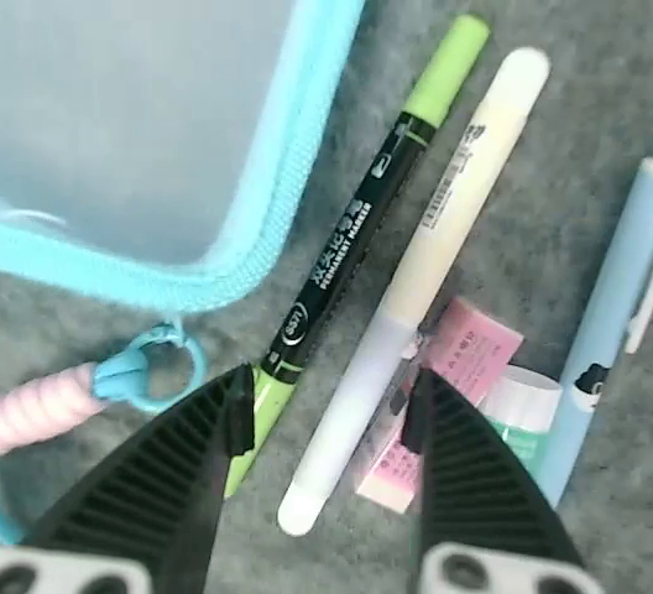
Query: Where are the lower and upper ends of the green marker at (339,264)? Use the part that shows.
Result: (219,493) and (470,14)
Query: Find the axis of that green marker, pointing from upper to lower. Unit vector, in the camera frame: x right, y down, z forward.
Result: [-0.46, 0.88, 0.10]
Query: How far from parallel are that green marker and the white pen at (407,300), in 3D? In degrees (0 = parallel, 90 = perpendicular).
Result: 4°
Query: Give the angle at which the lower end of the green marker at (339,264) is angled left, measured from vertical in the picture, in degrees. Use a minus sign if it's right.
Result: 28
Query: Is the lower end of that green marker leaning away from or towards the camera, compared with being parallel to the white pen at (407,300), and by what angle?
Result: 3° towards
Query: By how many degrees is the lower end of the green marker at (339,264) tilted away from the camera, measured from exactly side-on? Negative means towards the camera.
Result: 3
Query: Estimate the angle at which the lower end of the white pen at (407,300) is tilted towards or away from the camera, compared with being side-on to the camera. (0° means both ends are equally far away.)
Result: 7° away
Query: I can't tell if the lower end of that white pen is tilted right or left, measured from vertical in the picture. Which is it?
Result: Left
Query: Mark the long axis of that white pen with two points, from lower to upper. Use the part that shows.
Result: (288,533) and (536,49)
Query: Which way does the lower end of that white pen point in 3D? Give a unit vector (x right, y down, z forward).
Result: [-0.43, 0.89, 0.16]
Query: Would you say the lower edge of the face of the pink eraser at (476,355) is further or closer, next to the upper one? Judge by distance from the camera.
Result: Further
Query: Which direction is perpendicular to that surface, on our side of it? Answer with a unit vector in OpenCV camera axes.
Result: [0.01, 0.19, -0.98]
